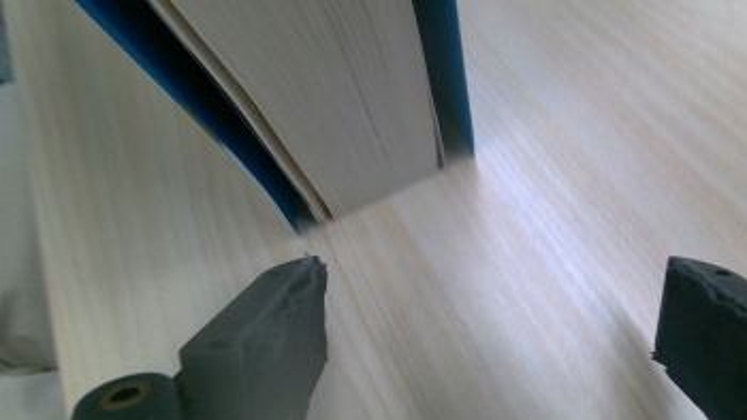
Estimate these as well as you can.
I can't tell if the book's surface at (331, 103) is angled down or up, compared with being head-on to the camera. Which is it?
Down

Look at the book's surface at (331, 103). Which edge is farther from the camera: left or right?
Right

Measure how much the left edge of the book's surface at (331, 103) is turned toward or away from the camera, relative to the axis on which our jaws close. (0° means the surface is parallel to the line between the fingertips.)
27° toward

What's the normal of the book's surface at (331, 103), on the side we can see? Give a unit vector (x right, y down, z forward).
[0.37, 0.73, -0.57]

